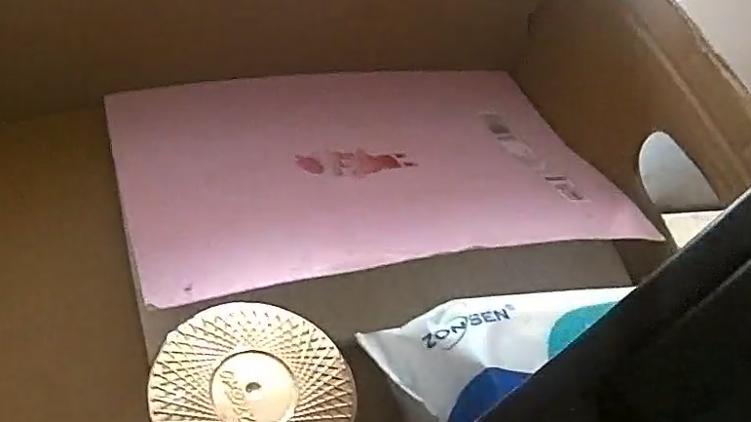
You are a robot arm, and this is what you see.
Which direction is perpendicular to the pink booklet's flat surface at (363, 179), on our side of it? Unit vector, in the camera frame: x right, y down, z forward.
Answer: x=0.20, y=-0.71, z=-0.68
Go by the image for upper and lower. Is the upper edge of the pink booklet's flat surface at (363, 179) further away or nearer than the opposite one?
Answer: further away
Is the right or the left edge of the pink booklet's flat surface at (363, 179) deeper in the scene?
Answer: the right edge
